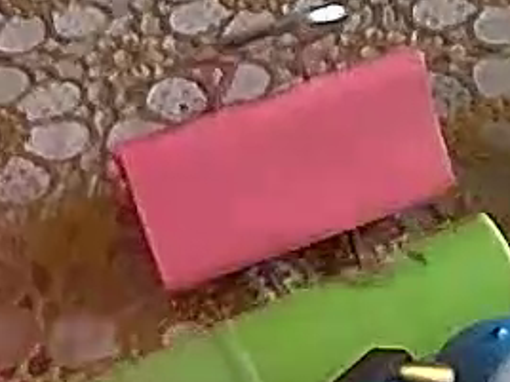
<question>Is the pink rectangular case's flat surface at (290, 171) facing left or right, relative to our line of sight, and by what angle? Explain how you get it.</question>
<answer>Normal (right, down, forward): (0.22, 0.33, -0.92)
Result: right by 15 degrees</answer>
